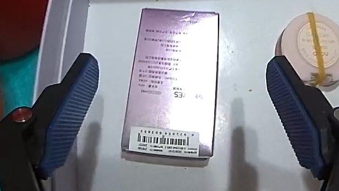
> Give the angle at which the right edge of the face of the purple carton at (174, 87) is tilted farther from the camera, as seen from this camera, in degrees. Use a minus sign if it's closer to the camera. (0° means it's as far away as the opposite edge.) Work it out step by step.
Normal (right, down, forward): [-0.02, -0.20, -0.98]
Result: 0
